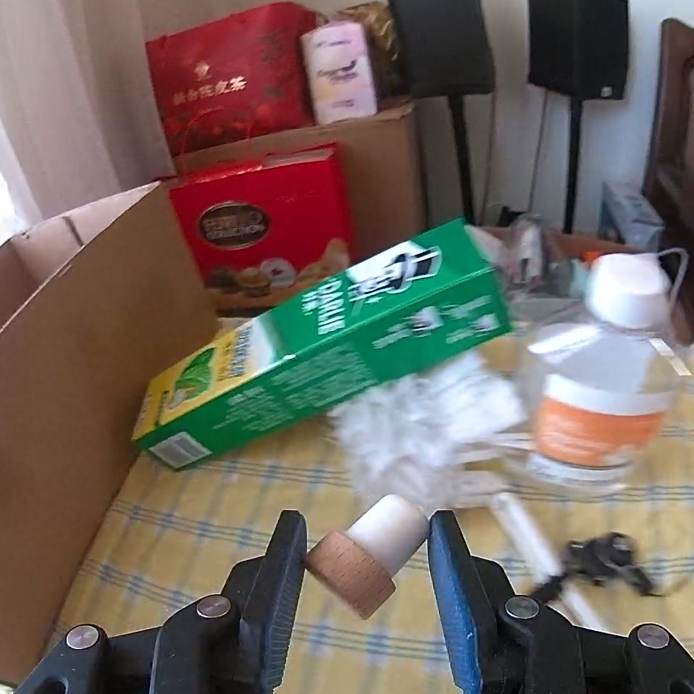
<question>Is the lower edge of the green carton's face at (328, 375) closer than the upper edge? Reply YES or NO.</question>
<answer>NO</answer>
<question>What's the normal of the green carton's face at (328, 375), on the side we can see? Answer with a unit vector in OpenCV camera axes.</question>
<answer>(0.04, 0.62, -0.79)</answer>
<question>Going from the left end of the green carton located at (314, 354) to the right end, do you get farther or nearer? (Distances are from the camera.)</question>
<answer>nearer</answer>
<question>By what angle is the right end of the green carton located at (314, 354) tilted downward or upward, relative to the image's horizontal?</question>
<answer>up by 26°</answer>
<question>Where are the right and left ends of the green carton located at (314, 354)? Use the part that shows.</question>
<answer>(496, 270) and (135, 447)</answer>
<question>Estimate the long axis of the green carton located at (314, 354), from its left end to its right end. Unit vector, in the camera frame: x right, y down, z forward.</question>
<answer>(0.87, -0.41, -0.26)</answer>
